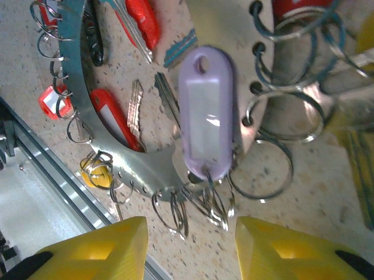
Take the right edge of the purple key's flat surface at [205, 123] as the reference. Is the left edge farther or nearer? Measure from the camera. farther
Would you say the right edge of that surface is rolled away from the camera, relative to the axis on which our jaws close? no
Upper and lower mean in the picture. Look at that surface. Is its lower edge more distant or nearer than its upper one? more distant
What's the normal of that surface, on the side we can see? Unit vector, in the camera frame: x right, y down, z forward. [-0.60, 0.26, -0.76]
